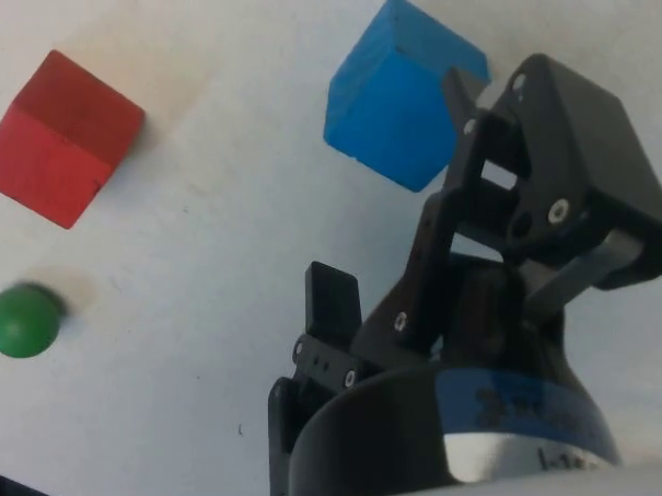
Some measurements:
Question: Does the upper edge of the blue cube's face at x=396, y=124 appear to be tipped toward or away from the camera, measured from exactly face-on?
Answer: toward

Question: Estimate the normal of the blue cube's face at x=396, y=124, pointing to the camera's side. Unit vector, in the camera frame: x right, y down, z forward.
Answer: [-0.06, 0.67, -0.74]

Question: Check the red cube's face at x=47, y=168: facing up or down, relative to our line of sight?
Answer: down

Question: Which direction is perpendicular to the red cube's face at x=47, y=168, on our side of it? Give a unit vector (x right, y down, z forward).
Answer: [-0.04, 0.68, -0.74]

